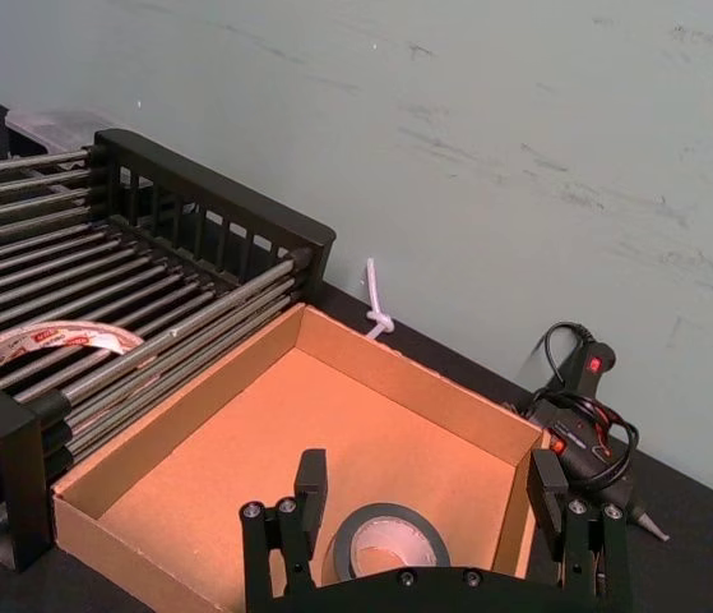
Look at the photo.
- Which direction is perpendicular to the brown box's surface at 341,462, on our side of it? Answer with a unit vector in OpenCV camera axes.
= [0.25, -0.81, -0.54]
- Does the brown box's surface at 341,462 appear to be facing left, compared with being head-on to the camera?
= No.
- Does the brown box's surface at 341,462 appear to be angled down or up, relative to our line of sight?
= Up.
